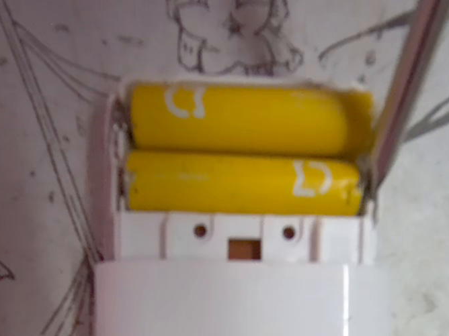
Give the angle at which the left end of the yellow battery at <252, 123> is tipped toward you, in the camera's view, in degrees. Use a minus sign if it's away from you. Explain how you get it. Ends: left <130, 116>; right <373, 130>
Axis, right to left (right, down, forward): [-1.00, -0.04, 0.00]
Result: 3
